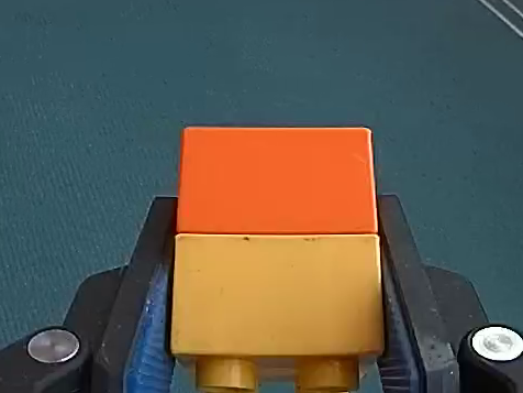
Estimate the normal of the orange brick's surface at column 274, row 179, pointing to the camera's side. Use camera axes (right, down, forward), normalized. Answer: (-0.04, -0.46, -0.89)
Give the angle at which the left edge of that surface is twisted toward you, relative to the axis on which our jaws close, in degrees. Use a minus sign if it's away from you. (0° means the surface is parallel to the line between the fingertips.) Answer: -2
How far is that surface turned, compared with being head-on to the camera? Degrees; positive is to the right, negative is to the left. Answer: -2
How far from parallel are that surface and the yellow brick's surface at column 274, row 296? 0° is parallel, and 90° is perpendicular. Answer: 6°
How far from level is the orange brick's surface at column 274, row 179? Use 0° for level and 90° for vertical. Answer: 12°
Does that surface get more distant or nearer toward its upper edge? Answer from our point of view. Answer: More distant
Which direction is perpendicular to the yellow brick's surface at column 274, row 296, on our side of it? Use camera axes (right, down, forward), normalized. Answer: (-0.02, -0.36, -0.93)
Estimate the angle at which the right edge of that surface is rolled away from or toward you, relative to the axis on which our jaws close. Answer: 0°
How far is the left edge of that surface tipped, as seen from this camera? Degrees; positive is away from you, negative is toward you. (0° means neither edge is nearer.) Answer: 0
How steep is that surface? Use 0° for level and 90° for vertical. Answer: 17°
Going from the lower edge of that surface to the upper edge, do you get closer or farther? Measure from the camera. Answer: Farther
